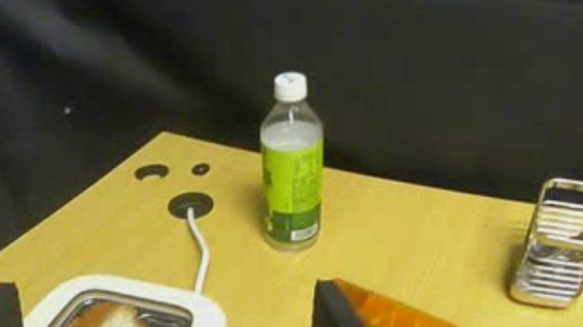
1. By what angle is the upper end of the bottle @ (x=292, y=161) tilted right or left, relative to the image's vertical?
left by 1 degree
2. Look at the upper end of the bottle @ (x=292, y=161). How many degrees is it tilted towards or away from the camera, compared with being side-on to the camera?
towards by 26 degrees
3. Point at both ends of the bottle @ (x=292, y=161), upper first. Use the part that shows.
(x=289, y=72) and (x=293, y=250)
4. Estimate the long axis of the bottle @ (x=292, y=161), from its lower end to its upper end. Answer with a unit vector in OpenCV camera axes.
x=-0.02, y=-0.90, z=-0.43
